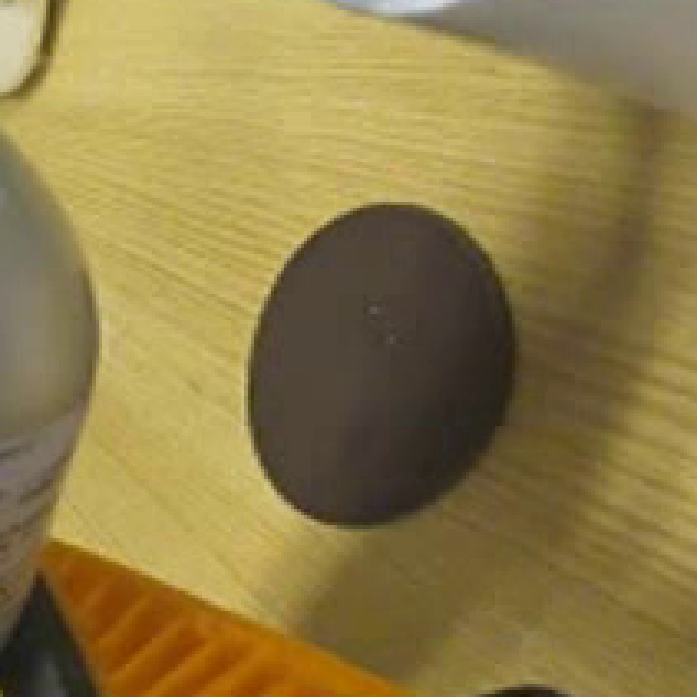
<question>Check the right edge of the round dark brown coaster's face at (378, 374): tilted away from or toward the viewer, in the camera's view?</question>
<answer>toward</answer>
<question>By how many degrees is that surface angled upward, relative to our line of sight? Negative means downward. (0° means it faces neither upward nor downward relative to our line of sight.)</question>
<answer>3</answer>
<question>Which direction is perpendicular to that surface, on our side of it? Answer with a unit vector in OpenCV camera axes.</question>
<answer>x=-0.76, y=-0.04, z=-0.65</answer>
